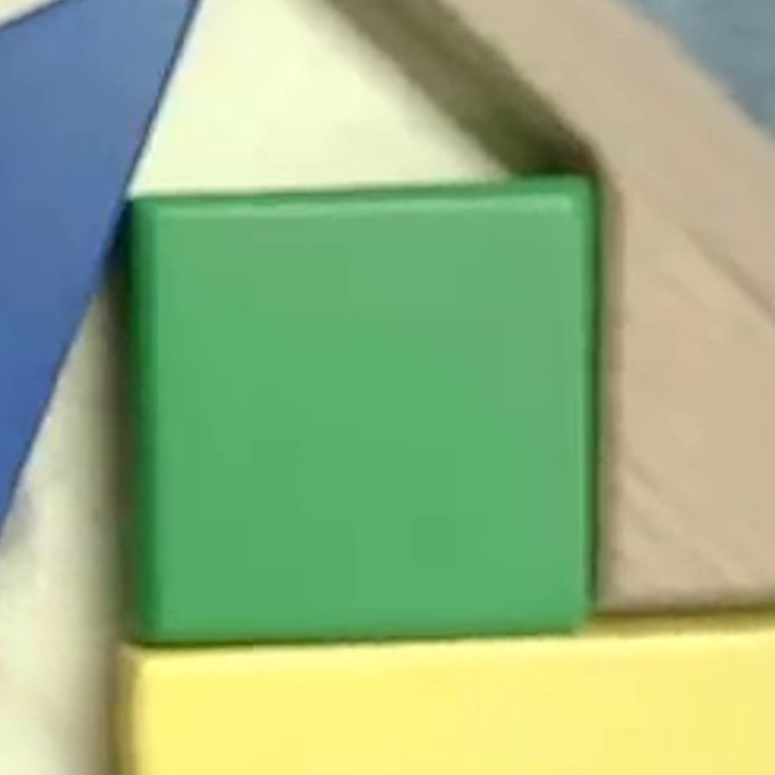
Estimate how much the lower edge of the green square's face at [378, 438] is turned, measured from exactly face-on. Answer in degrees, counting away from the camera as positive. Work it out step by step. Normal (right, down, forward): x=0.35, y=0.04, z=-0.94
Result: 4
